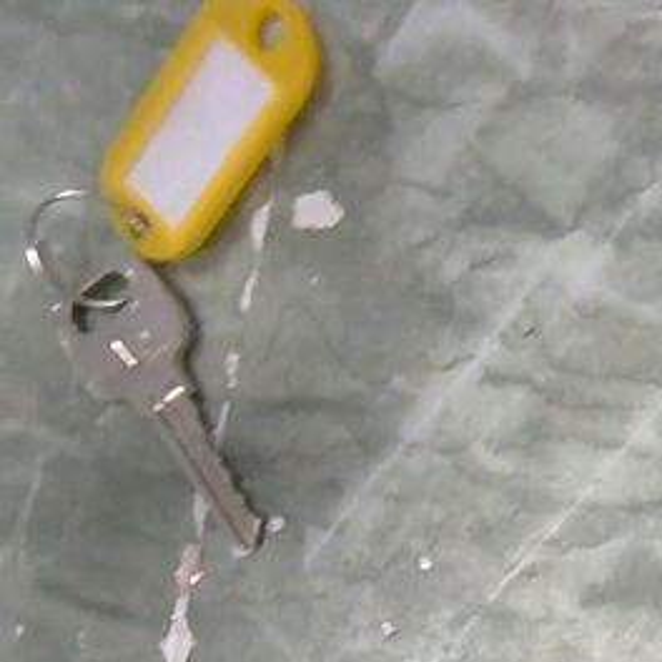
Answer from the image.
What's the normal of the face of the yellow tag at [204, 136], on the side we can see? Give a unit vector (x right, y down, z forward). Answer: [-0.59, -0.10, -0.80]
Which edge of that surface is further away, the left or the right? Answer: The left edge.
